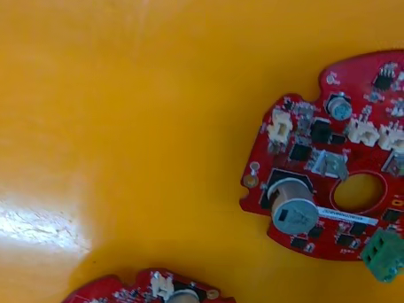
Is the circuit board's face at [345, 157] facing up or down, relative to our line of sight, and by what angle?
Down by 32 deg

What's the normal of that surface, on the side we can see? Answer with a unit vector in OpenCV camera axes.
(-0.02, 0.48, -0.88)

